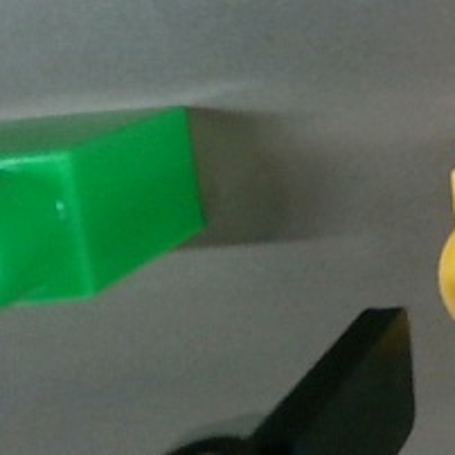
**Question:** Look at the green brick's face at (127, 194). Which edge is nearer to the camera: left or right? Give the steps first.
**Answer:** Normal (right, down, forward): (0.85, -0.06, -0.52)
Result: The left edge

